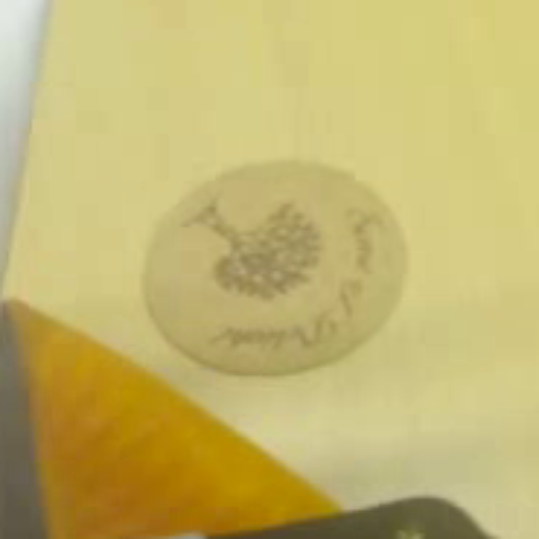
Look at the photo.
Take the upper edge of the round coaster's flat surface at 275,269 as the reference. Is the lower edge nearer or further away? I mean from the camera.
Nearer.
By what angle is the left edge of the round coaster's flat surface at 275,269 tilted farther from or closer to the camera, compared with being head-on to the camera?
Closer by 4°.
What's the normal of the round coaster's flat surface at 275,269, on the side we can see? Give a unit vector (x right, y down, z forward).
[0.06, -0.39, -0.92]
